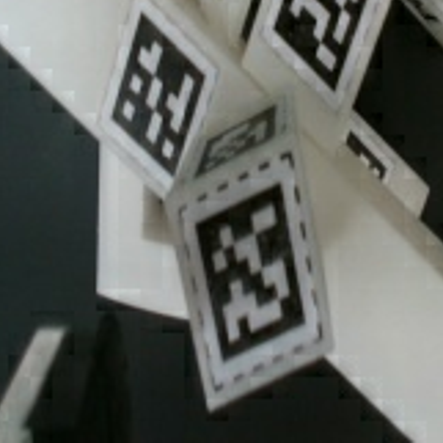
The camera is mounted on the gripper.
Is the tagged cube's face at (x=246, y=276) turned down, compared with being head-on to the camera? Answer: yes
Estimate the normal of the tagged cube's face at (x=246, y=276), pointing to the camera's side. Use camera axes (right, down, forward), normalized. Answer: x=-0.15, y=0.36, z=-0.92
